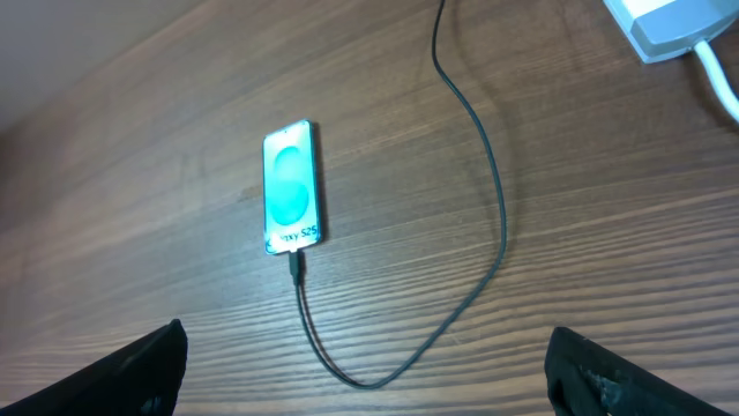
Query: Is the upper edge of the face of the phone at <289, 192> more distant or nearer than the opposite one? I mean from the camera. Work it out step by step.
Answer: Normal (right, down, forward): [-0.45, -0.27, -0.85]
Result: More distant
